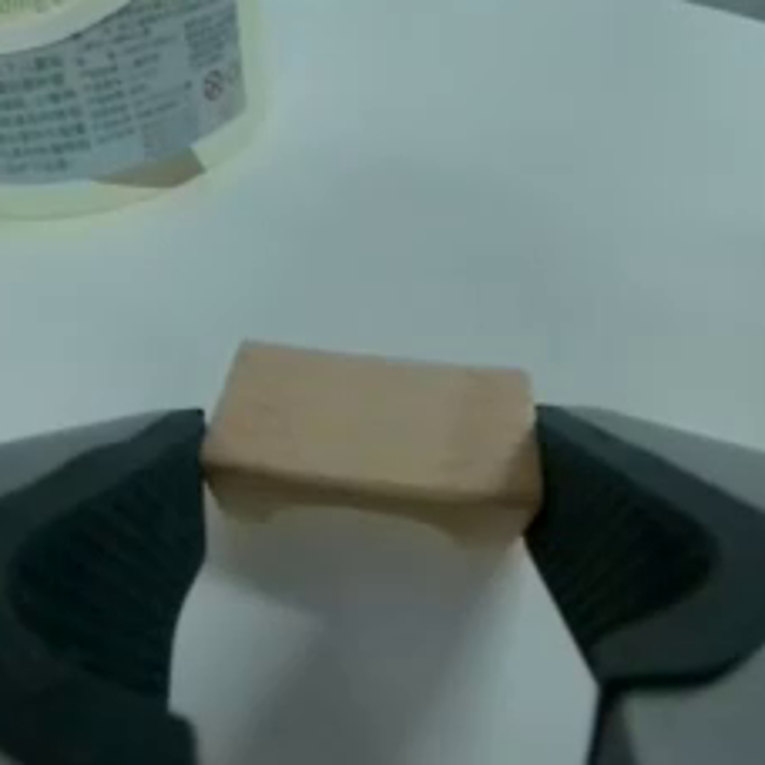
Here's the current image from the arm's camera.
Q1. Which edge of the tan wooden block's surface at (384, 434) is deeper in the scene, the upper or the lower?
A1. The upper edge

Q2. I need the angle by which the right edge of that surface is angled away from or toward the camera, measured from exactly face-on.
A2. 3° away from the camera

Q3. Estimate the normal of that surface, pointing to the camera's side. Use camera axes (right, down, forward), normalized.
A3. (0.05, -0.51, -0.86)

